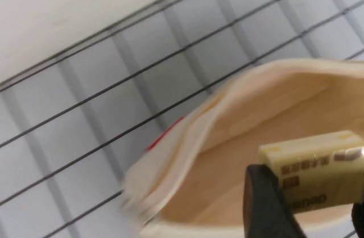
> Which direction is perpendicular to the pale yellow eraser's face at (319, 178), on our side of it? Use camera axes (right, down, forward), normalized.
x=0.08, y=0.23, z=-0.97
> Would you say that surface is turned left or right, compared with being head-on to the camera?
right
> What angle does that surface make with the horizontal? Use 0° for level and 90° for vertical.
23 deg
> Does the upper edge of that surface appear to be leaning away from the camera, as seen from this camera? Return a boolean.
false
